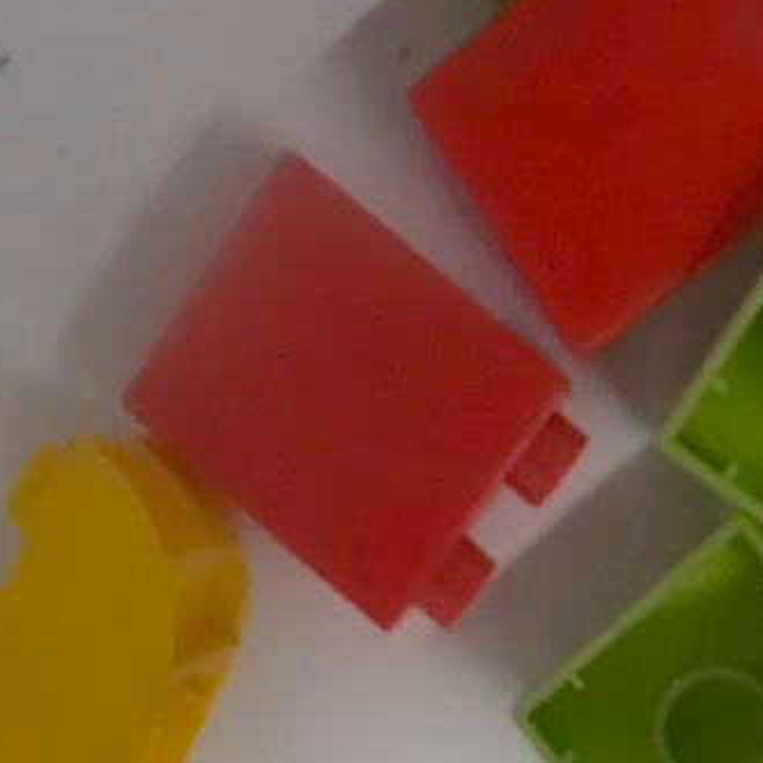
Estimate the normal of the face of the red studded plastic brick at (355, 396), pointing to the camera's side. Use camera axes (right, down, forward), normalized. (-0.16, -0.03, -0.99)
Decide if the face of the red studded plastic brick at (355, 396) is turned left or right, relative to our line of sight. Left.
